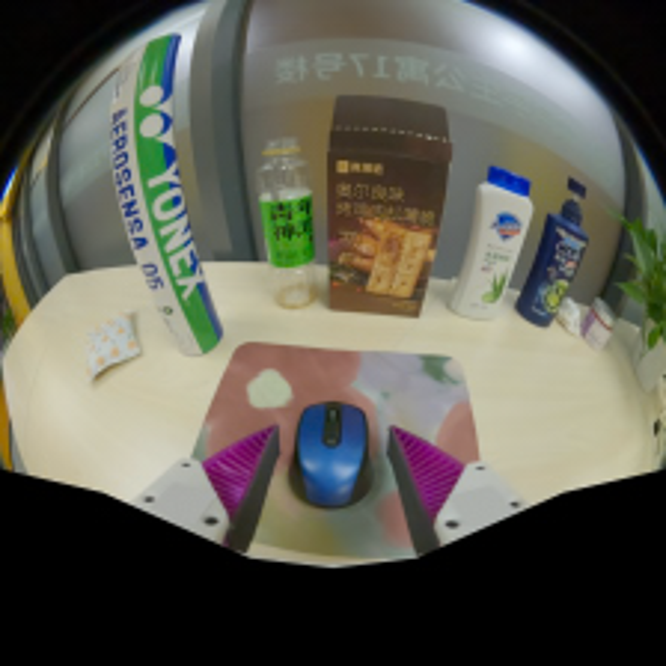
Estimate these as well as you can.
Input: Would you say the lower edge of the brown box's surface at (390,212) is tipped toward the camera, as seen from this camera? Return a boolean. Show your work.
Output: Normal (right, down, forward): [-0.15, 0.69, -0.70]
Result: False
